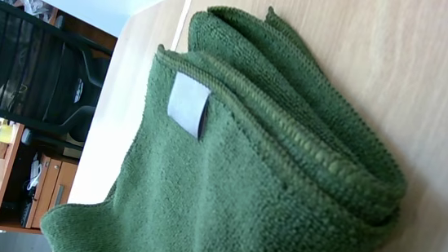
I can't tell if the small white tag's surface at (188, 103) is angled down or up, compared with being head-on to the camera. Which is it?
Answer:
up
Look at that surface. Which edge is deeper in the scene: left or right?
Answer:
left
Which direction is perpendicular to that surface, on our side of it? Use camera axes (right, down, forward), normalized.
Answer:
[-0.81, -0.08, -0.58]
